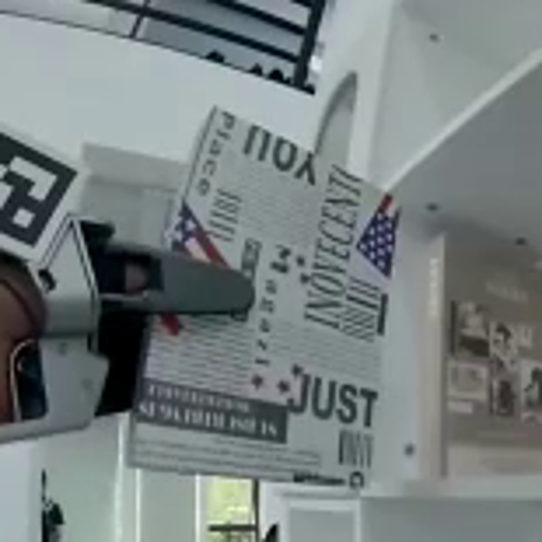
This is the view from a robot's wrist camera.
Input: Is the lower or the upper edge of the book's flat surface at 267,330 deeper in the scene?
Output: the upper edge
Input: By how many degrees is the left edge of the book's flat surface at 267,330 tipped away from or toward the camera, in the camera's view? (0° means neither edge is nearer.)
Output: 24 deg toward the camera
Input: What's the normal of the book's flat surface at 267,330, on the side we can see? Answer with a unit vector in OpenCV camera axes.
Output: x=0.42, y=-0.27, z=-0.87
